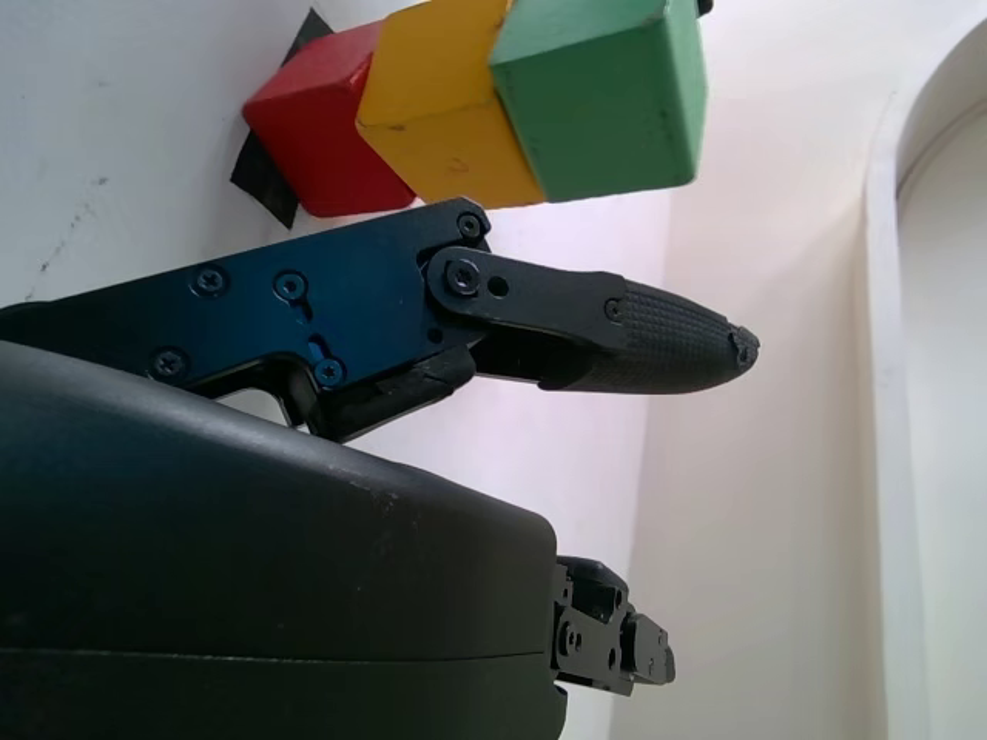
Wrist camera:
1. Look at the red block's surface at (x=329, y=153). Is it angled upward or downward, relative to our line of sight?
downward
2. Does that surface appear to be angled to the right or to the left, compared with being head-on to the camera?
to the left
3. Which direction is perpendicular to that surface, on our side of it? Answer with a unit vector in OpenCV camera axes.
x=-0.27, y=0.79, z=-0.56
